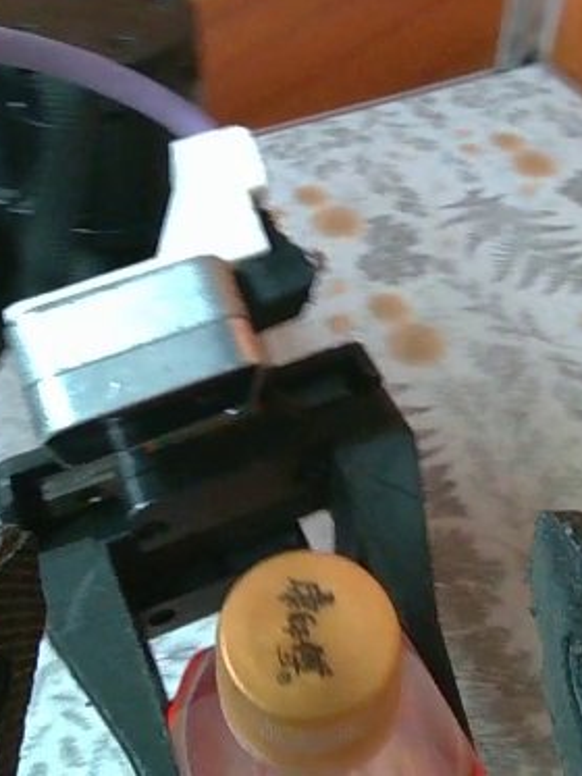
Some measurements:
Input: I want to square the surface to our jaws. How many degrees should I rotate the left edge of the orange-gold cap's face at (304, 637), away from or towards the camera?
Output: Turn it 1 degree towards the camera.
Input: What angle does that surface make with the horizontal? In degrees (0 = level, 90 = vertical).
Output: 2 degrees.
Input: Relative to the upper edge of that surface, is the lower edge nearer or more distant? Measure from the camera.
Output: Nearer.
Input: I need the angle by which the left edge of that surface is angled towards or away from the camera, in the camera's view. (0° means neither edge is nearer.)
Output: 0 degrees.
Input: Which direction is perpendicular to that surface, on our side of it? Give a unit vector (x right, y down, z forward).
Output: x=-0.02, y=-0.66, z=-0.75
